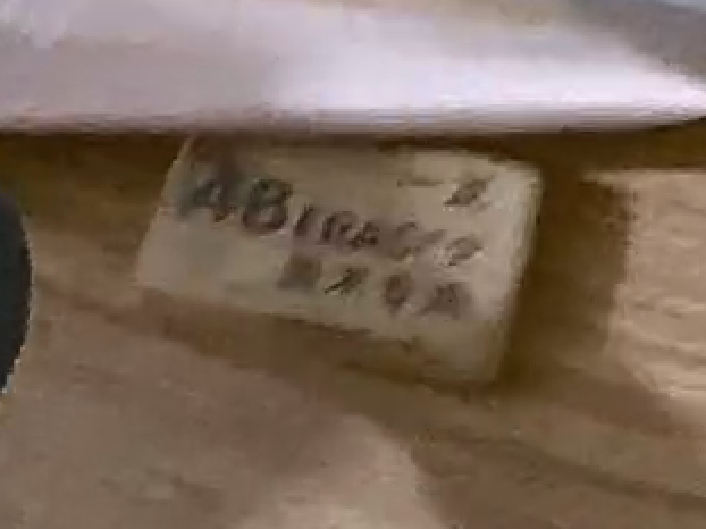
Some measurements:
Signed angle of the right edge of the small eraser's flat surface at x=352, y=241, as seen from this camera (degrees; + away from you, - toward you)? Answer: -7
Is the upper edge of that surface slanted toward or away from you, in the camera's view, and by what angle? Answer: Away by 21 degrees.
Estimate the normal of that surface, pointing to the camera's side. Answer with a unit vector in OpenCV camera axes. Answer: [-0.11, -0.35, -0.93]
